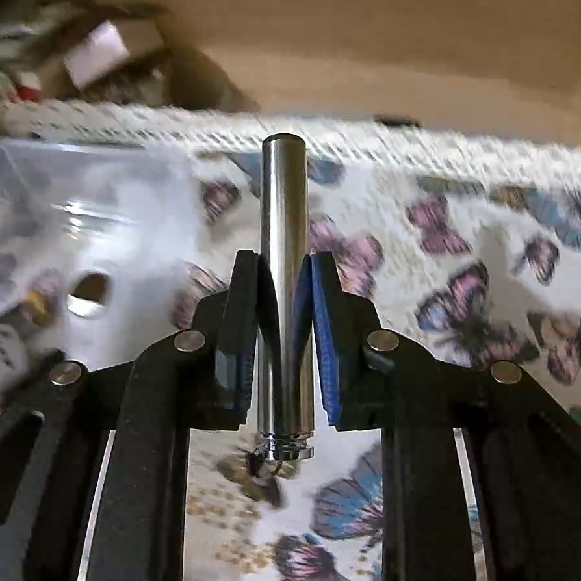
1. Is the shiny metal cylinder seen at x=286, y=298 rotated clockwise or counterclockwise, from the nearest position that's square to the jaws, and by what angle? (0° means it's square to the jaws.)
0 degrees
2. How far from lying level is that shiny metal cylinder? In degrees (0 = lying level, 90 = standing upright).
20 degrees
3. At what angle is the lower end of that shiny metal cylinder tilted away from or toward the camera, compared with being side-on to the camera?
9 degrees toward
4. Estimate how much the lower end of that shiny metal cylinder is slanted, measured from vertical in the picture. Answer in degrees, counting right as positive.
0
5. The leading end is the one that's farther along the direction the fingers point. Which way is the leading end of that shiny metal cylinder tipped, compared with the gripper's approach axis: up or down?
up
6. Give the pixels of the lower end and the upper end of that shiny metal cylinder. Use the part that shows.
x=285, y=461 and x=286, y=134
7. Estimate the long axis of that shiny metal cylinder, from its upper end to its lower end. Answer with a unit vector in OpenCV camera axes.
x=0.00, y=0.99, z=-0.16
